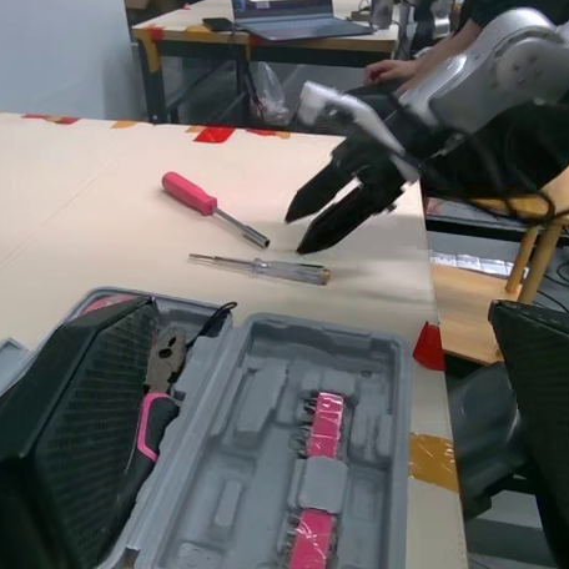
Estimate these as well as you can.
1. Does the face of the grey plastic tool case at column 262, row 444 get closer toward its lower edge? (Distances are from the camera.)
yep
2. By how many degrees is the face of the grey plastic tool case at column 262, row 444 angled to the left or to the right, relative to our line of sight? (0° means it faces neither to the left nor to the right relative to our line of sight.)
to the right by 3 degrees
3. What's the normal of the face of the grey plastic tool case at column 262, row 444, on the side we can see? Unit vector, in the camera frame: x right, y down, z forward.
(0.07, -0.78, -0.62)
